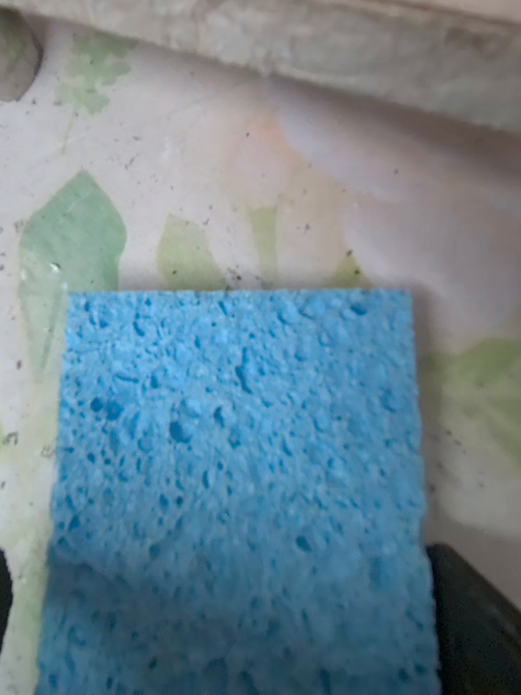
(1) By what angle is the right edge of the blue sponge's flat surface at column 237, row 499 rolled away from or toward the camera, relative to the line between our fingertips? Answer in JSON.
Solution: {"direction": "toward", "degrees": 8}
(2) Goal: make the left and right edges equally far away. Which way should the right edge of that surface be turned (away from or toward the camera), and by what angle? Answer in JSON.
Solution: {"turn": "away", "degrees": 4}
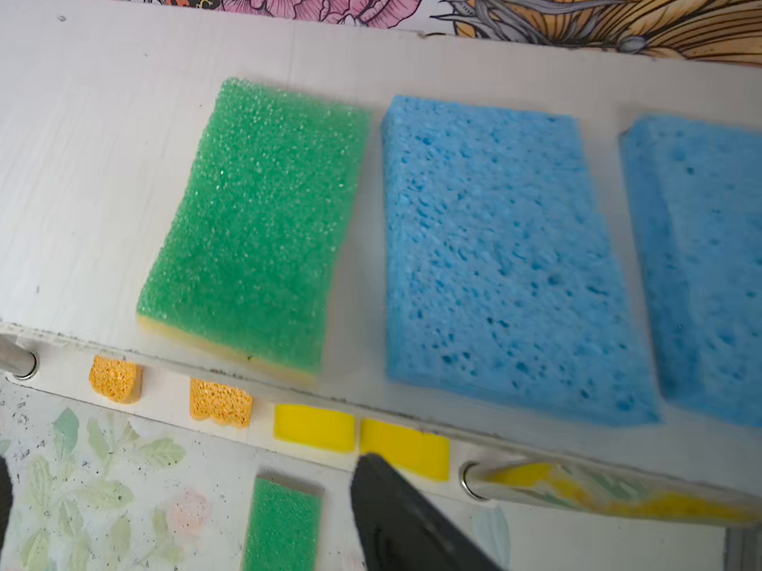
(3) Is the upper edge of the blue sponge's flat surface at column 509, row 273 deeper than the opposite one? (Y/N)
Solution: Y
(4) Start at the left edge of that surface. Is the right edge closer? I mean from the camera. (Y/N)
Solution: N
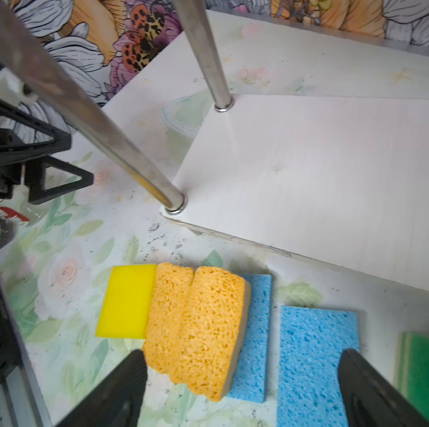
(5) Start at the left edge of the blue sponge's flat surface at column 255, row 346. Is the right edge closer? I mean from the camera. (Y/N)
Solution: Y
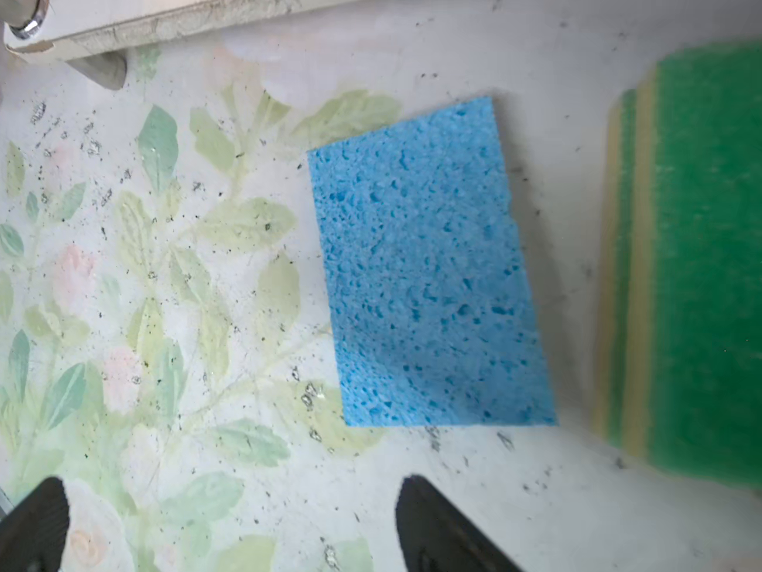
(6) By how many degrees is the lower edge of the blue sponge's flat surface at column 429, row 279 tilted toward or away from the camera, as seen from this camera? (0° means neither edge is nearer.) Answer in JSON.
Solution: {"direction": "toward", "degrees": 3}
